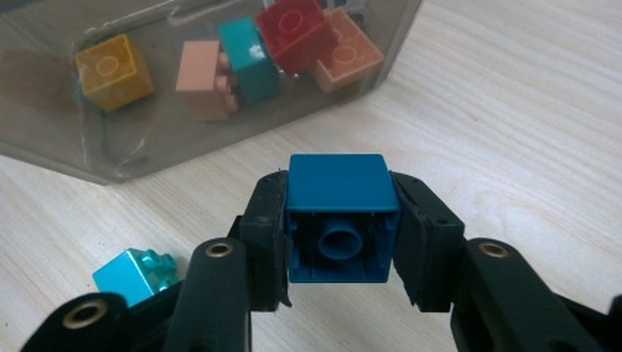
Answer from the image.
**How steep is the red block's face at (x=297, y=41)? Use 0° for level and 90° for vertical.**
85 deg

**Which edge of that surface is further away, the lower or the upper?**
lower

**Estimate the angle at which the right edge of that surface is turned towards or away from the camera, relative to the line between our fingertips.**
away by 23 deg

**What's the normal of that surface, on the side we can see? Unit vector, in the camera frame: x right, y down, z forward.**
x=0.39, y=0.89, z=-0.25

